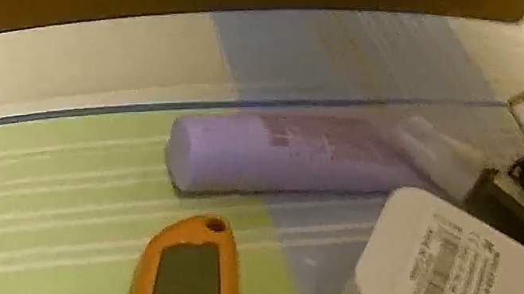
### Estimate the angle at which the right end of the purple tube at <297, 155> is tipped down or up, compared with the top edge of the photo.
down by 3°

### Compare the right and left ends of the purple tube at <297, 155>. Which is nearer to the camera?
left

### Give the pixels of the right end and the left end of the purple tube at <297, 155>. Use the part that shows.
<428, 163> and <166, 151>

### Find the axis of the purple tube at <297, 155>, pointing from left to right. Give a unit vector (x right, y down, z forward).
[0.91, 0.03, 0.42]

